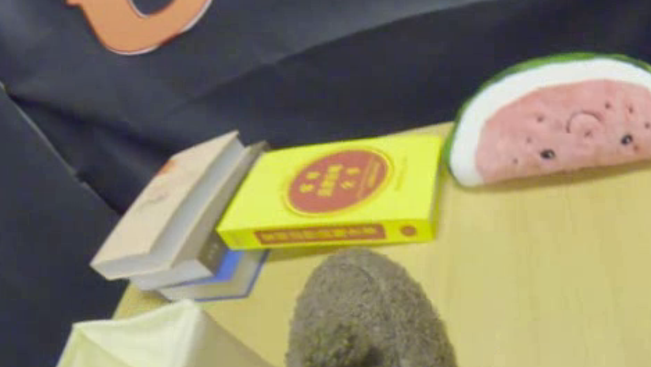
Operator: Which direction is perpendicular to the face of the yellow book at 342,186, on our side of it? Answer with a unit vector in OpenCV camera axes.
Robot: [-0.28, -0.75, -0.59]
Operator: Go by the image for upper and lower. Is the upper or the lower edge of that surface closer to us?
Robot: Lower.
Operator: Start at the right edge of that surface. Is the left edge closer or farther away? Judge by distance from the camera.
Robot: Farther away.
